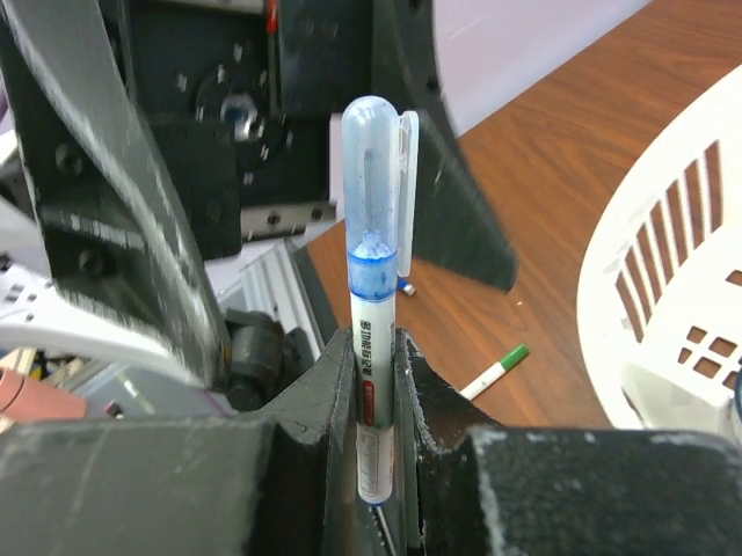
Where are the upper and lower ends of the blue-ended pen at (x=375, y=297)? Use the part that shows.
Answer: (x=374, y=96) and (x=375, y=503)
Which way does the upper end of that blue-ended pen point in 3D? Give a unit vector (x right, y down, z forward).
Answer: x=-0.01, y=-0.86, z=-0.51
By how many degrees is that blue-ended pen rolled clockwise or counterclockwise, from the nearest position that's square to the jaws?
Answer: 0 degrees.
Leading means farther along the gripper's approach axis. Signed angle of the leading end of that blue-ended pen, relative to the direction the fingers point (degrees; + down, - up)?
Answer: -71
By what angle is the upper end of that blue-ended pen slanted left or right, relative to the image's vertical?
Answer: 0 degrees.
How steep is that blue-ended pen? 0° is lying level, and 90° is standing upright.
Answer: 56 degrees.
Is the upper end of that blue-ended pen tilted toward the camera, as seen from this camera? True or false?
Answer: True.
